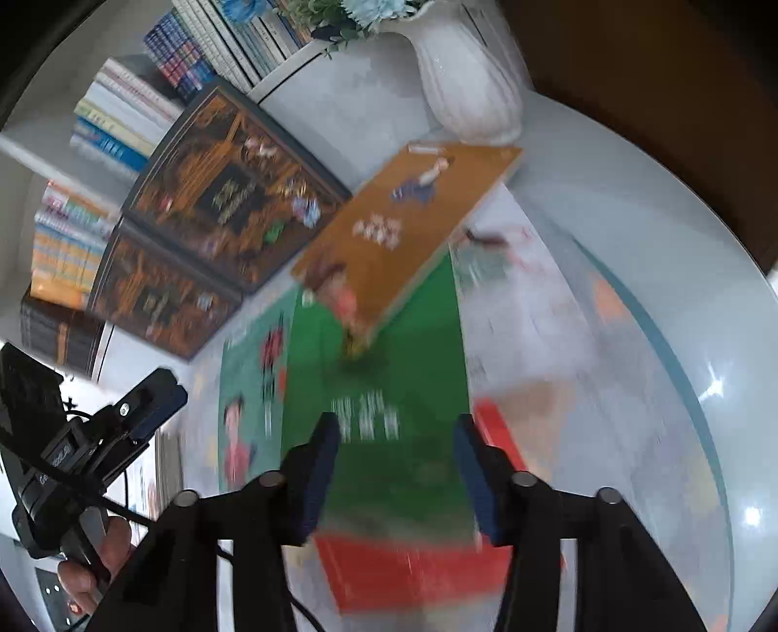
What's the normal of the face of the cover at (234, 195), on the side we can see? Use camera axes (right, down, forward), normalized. [0.24, 0.70, -0.67]
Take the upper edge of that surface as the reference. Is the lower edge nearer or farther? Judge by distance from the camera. Farther.
